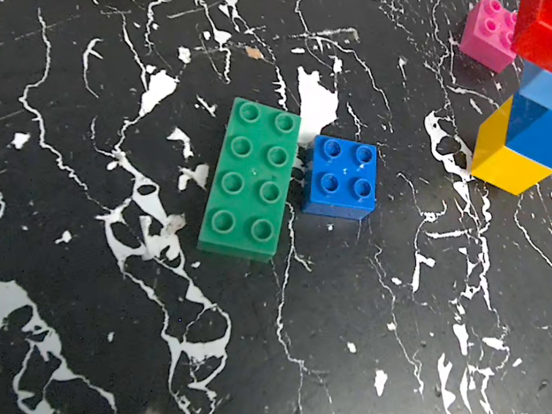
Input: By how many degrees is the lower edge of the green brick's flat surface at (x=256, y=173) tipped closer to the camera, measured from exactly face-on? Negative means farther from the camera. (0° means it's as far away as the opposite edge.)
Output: 18
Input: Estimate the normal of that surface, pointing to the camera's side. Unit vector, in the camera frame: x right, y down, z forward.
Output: [0.14, -0.24, -0.96]
